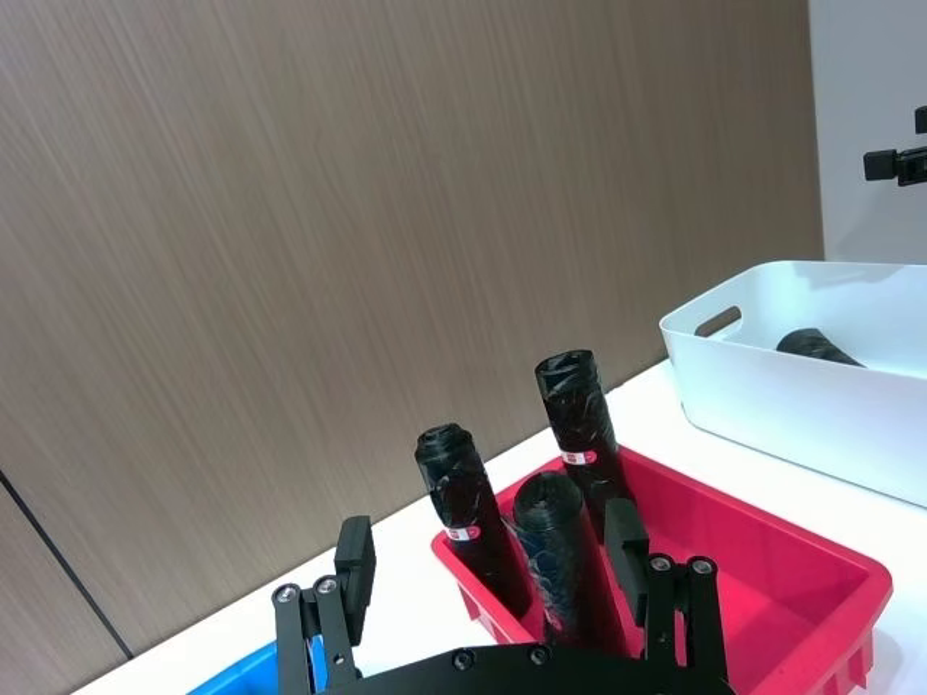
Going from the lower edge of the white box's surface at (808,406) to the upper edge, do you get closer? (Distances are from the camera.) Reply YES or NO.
YES

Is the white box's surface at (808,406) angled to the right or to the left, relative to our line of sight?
to the left

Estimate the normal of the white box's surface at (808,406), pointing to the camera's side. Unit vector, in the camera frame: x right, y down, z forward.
x=-0.82, y=0.48, z=-0.33

